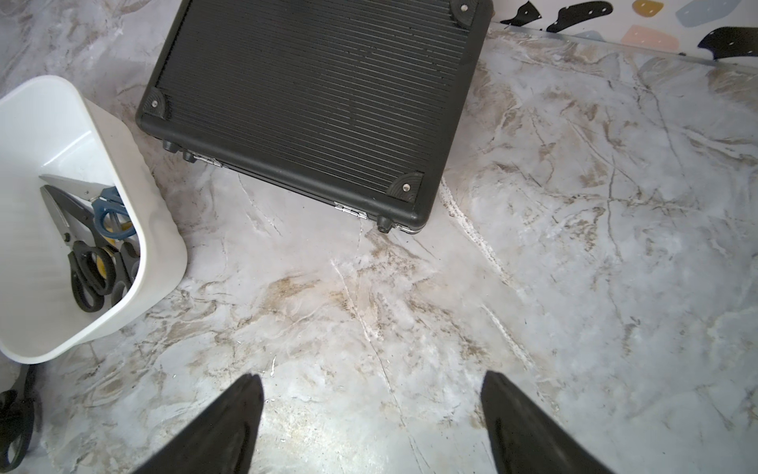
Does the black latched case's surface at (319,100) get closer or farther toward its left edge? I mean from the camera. Farther.
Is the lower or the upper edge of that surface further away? Upper.
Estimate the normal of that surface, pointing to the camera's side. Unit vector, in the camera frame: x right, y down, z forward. [-0.08, -0.11, -0.99]
